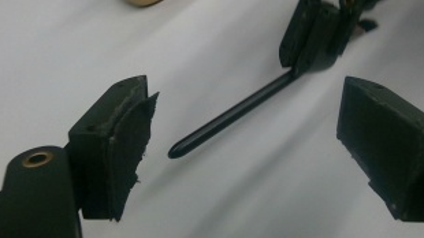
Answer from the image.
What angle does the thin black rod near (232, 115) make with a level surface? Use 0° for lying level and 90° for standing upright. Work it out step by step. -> Ends: left (169, 156); right (294, 73)
Axis, right to left (right, down, forward): [-0.82, 0.53, -0.23]
Up: [-0.14, -0.49, -0.86]
Result: 3°
